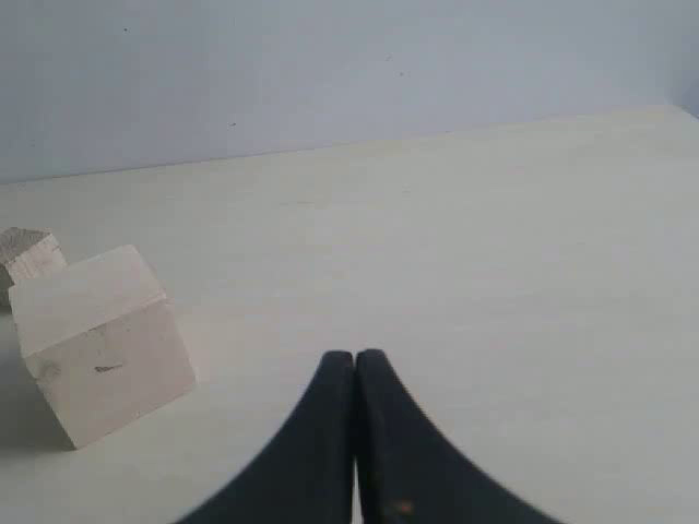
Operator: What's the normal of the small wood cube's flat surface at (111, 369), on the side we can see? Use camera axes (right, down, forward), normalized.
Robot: (0.59, 0.45, -0.68)
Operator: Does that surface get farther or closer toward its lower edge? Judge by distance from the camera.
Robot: Farther.
